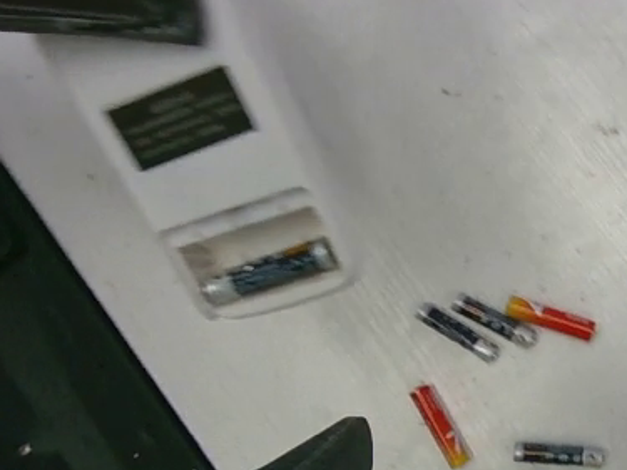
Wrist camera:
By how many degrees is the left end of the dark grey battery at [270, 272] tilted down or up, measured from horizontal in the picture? 20 deg down.
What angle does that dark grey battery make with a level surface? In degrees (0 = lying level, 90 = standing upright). 1 deg.
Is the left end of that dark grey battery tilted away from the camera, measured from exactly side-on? Yes.
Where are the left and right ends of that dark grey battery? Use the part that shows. [204, 296] and [332, 250]
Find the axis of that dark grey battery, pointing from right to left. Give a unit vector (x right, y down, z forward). x=-0.86, y=0.34, z=0.38
